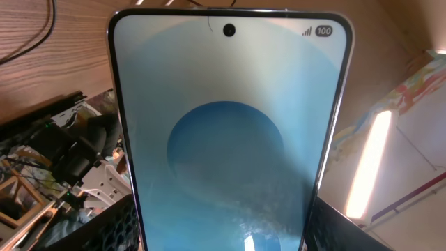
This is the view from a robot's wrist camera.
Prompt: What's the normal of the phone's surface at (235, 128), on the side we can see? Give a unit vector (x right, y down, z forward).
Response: x=0.01, y=0.37, z=-0.93

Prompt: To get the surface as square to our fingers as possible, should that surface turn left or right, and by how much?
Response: Turn it 1° left

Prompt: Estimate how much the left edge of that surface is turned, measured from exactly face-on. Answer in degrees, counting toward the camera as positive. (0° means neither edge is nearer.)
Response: 4

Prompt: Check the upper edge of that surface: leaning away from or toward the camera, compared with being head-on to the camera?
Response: Toward

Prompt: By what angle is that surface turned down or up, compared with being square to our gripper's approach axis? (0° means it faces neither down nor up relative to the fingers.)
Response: 4° up

